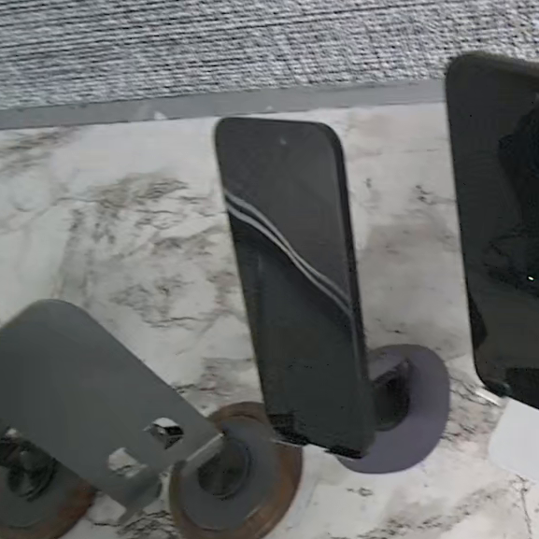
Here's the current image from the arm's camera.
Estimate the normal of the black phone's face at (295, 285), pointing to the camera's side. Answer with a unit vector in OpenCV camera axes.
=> x=-0.73, y=0.21, z=-0.65
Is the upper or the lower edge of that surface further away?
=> lower
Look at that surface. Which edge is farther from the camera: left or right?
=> left
